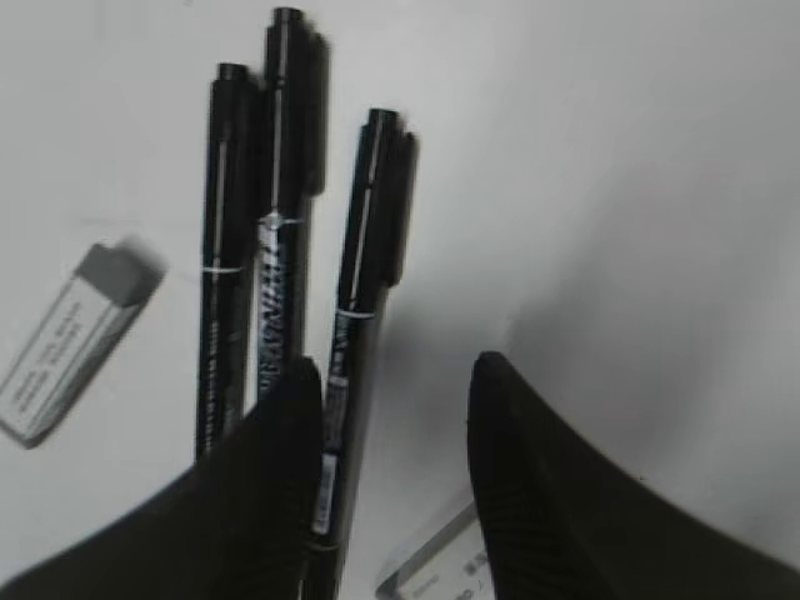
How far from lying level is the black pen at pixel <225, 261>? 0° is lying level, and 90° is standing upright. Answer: 3°
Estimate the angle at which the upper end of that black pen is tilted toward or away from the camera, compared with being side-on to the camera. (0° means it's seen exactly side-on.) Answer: 13° toward the camera
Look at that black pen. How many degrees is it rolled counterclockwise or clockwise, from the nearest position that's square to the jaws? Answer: 5° clockwise
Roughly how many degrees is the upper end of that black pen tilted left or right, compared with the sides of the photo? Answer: 2° right
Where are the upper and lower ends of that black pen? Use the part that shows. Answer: <231, 63> and <218, 457>
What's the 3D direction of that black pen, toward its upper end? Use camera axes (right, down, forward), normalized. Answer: x=0.09, y=-0.96, z=-0.25
